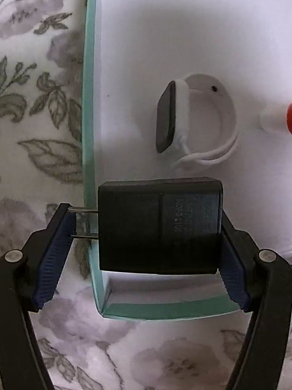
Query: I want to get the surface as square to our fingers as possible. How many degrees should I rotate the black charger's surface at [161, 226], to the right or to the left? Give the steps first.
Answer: Normal (right, down, forward): x=-0.07, y=0.07, z=-1.00
Fingers: x=-0.04, y=-0.45, z=0.89
Result: turn it to the right by 7 degrees
